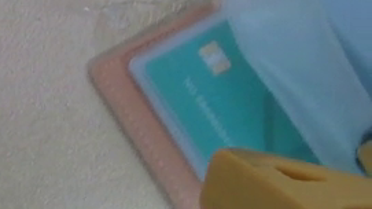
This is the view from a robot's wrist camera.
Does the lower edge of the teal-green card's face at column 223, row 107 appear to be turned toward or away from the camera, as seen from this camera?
Toward the camera.

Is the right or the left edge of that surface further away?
The right edge.

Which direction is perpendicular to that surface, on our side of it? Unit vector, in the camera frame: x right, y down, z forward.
(0.41, -0.21, -0.89)

